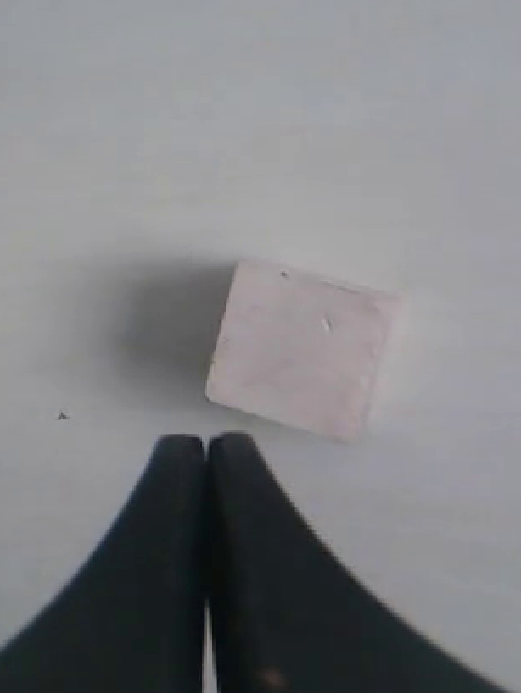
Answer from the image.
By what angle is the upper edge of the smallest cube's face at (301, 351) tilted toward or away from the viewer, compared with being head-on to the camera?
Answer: 3 degrees toward
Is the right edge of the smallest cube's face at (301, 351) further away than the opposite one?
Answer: nope
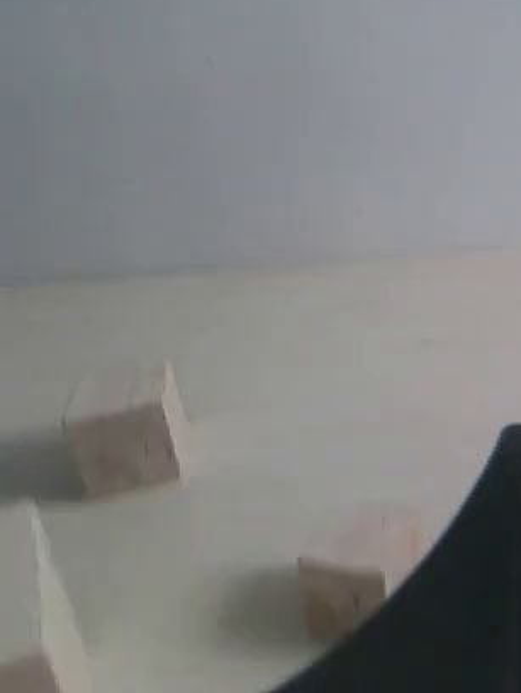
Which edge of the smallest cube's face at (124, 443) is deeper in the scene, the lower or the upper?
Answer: lower
